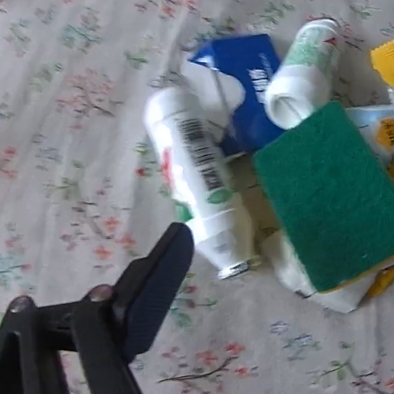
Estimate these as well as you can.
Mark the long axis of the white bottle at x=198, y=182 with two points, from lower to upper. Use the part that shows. x=243, y=271 and x=160, y=89
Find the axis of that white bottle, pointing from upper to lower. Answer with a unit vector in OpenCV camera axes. (0.41, 0.89, -0.21)
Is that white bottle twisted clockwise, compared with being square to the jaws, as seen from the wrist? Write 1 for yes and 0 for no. 0
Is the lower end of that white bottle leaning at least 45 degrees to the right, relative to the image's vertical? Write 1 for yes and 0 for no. 0
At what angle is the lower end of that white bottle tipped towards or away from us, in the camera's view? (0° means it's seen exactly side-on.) towards by 16 degrees
